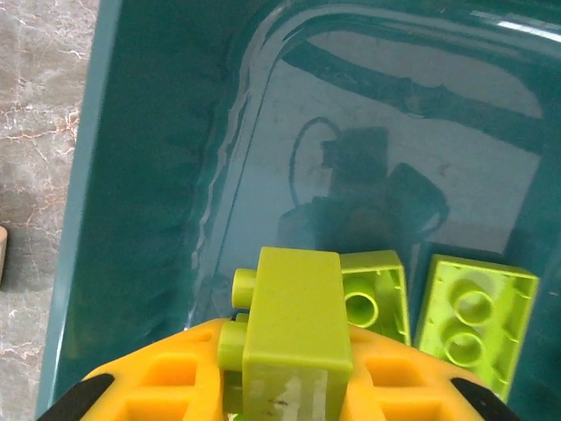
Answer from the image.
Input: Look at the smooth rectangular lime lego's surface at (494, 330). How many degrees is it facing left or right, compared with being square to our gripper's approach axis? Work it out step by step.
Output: Normal (right, down, forward): [-0.21, 0.15, -0.97]
Fingers: [0.00, -0.43, 0.90]
Result: 12° left
